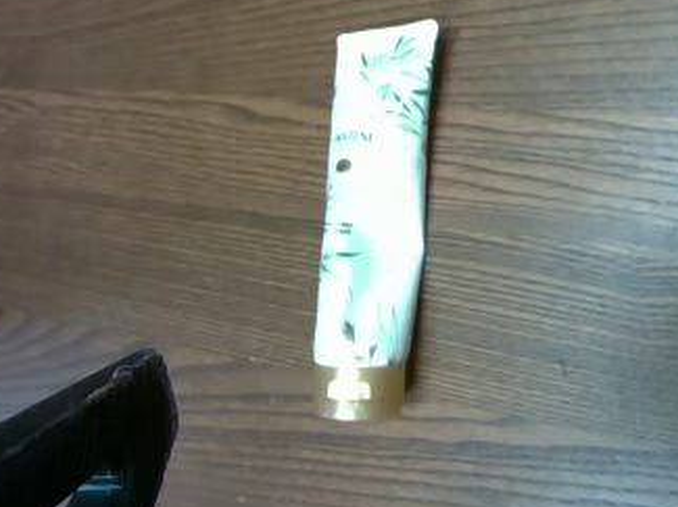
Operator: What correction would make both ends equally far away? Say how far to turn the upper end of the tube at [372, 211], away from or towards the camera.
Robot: Turn it 4° towards the camera
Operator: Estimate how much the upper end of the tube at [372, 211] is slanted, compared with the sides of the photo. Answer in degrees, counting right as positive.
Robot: 3
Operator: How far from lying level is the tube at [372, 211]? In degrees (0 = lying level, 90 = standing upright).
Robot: 4°
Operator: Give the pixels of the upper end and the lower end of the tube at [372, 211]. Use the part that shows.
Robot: [382, 14] and [363, 420]
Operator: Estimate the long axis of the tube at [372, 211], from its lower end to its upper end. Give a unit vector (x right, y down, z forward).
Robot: x=0.04, y=-1.00, z=0.01
